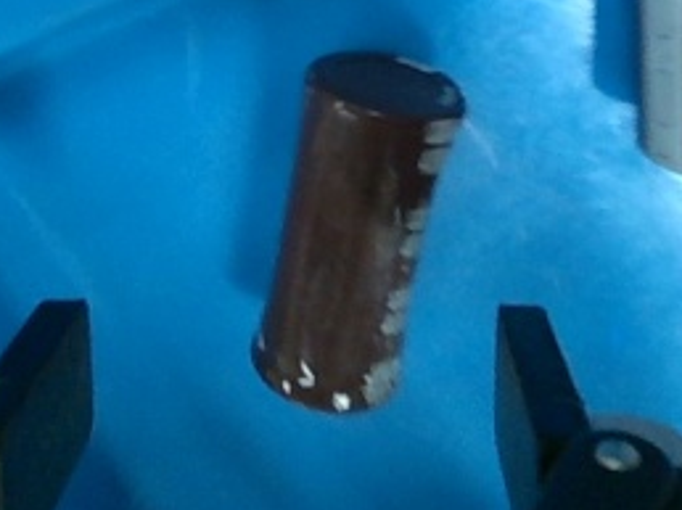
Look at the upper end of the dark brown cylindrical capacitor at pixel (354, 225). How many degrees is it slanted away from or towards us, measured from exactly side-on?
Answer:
towards by 31°
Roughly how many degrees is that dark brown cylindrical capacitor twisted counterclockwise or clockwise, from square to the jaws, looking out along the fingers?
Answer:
CW by 13°
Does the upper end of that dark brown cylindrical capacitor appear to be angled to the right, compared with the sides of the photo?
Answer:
yep
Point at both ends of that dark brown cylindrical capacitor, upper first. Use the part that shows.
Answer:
(394, 56) and (311, 406)
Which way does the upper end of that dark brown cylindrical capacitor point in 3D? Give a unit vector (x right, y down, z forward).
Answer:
(0.20, -0.83, -0.52)
